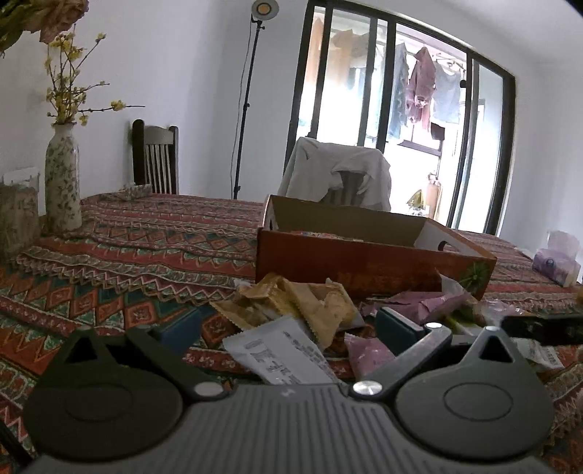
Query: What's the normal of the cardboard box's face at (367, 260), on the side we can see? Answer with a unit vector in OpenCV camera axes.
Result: [0.05, 0.34, -0.94]
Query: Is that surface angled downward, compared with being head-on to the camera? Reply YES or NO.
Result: YES
